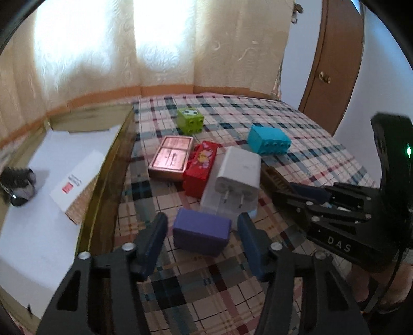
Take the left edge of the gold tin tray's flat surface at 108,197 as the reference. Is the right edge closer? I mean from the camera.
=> no
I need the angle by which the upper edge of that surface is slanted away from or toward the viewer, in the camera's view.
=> 0 degrees
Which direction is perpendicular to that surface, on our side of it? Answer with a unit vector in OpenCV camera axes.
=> [0.98, 0.00, 0.21]
